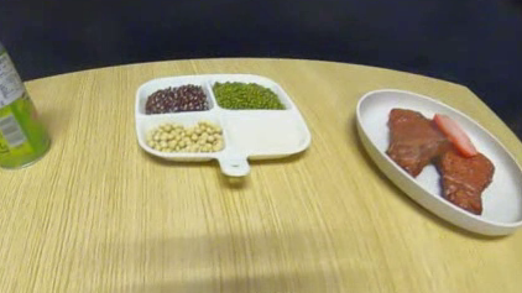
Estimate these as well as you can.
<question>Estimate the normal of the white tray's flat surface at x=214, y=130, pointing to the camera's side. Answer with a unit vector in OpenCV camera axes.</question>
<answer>(0.03, -0.78, -0.62)</answer>
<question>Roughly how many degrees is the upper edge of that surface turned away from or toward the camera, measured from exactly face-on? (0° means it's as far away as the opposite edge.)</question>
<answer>54° away</answer>
